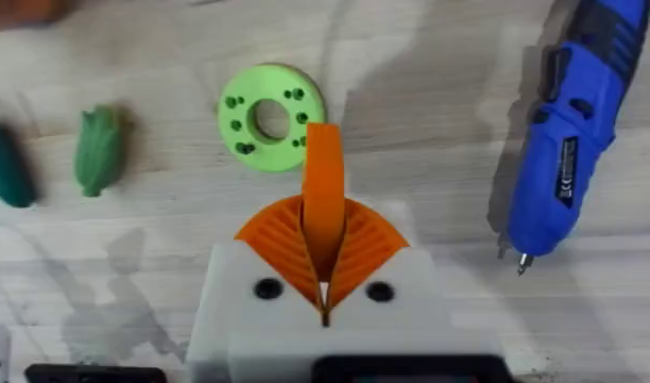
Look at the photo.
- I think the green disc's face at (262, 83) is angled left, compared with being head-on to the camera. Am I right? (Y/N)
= Y
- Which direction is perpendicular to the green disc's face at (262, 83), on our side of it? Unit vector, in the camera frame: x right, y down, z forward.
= (-0.16, 0.36, -0.92)
